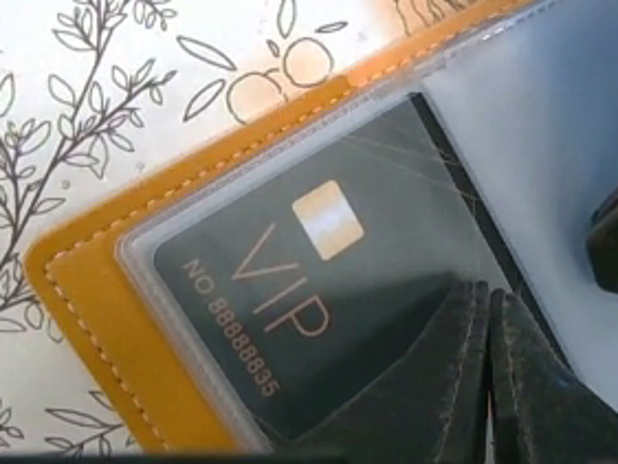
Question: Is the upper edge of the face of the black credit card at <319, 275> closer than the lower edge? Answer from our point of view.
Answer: Yep

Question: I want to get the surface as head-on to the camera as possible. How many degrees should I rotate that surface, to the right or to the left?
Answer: Turn it 9° left

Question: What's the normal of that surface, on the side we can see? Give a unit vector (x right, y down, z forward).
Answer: (0.14, 0.11, -0.98)

